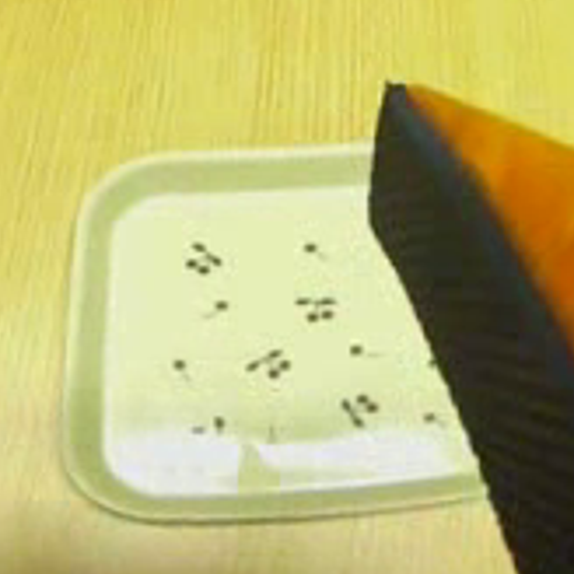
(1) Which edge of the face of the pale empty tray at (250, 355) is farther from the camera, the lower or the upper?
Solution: The upper edge.
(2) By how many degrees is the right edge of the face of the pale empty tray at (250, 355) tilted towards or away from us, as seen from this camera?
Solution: 2 degrees away from us.
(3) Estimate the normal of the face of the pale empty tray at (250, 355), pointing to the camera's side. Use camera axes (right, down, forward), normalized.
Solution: x=0.06, y=-0.28, z=-0.96
